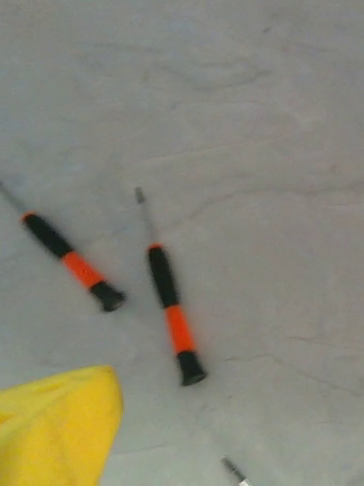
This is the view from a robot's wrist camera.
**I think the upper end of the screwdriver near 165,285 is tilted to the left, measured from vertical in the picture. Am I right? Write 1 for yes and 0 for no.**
1

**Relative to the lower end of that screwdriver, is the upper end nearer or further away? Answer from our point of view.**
Further away

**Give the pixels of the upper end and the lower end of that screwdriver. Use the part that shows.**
138,187 and 194,384

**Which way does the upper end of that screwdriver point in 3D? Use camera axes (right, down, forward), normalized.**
x=-0.25, y=-0.81, z=0.54

